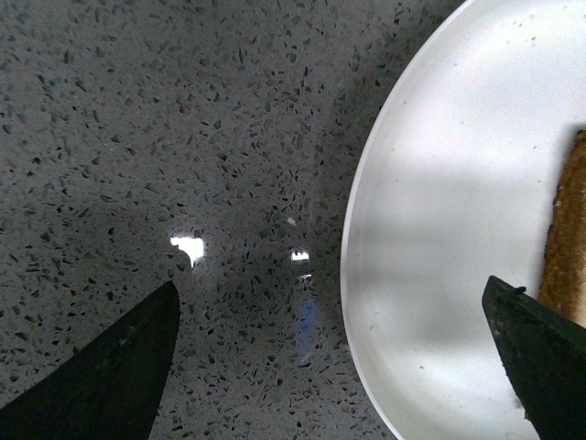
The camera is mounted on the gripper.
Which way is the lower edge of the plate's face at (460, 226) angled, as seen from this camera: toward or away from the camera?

Away from the camera

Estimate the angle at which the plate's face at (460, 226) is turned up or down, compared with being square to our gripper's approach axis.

22° up

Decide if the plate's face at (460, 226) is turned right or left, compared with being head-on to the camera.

Right

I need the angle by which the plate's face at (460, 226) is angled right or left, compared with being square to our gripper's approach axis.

9° right

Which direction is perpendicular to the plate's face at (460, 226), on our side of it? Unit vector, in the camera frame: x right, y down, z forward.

x=0.16, y=0.12, z=-0.98

